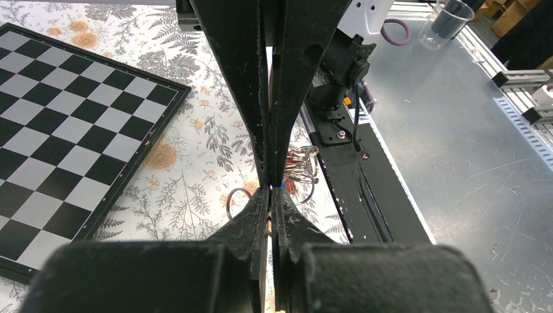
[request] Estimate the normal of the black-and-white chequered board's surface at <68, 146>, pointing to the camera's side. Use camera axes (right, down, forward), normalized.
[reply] [0.19, -0.52, -0.83]
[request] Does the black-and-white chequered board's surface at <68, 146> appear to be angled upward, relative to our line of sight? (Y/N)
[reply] Y
